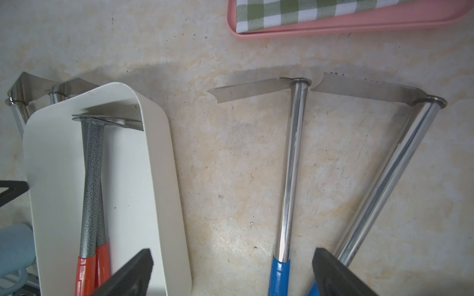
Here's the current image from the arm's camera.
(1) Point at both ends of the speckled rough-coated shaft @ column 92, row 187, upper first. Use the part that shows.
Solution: column 96, row 123 and column 87, row 257
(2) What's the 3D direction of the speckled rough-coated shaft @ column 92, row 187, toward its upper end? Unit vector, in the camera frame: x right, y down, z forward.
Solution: x=0.04, y=-1.00, z=0.08
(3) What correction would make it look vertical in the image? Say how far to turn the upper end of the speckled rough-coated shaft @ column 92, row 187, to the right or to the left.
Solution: turn it 4 degrees left
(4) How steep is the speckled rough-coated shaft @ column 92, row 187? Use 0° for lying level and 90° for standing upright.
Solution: 3 degrees
